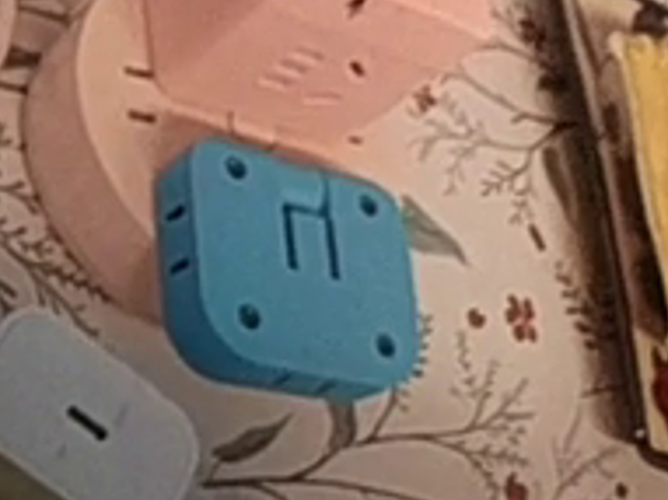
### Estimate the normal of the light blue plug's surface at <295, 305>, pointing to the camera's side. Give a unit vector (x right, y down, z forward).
(0.64, -0.36, -0.68)

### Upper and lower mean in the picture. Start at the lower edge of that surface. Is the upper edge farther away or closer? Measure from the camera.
Farther away.

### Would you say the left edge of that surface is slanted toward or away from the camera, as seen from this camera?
Toward the camera.

